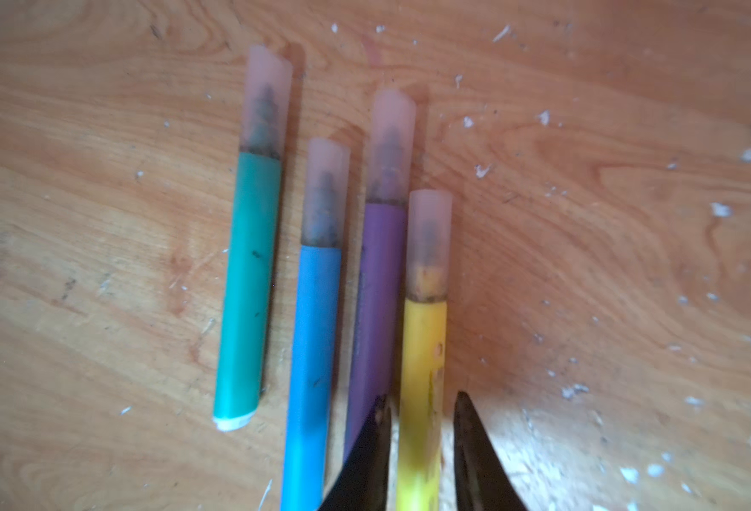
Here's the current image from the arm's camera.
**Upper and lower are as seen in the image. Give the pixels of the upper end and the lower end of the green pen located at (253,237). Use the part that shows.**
(271,49) and (234,430)

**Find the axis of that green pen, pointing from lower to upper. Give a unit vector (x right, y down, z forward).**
x=0.11, y=-0.99, z=-0.07

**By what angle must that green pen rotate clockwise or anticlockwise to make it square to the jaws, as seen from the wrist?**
turn it 8° anticlockwise

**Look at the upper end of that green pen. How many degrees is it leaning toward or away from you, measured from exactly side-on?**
4° toward me

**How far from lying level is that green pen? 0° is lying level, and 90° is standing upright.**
1°

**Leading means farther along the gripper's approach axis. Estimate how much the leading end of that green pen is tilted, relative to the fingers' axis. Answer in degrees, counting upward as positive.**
65

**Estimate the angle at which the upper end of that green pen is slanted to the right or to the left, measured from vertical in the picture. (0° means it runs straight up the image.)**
6° to the right

